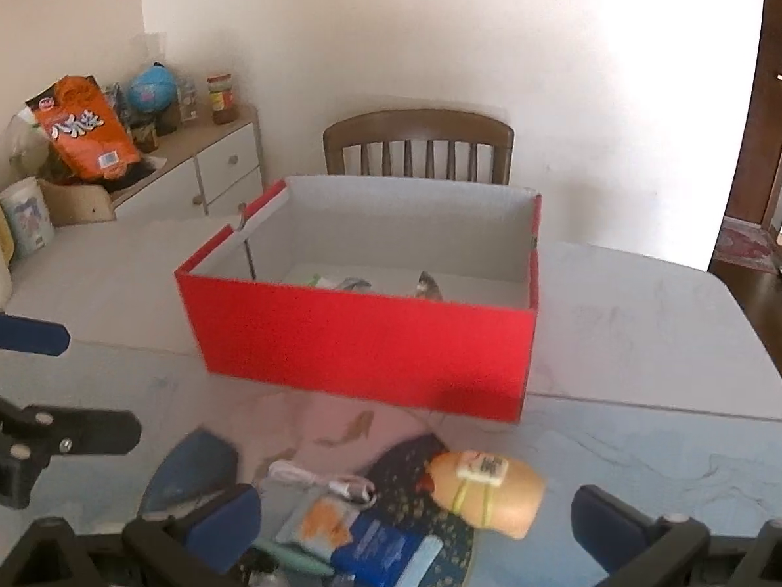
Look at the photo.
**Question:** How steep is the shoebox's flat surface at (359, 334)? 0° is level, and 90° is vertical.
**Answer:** 88 degrees

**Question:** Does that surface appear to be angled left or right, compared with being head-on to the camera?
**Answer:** left

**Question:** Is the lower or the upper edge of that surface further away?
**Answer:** the lower edge

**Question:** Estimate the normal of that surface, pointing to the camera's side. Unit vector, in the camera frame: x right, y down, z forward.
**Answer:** (-0.26, 0.59, -0.77)

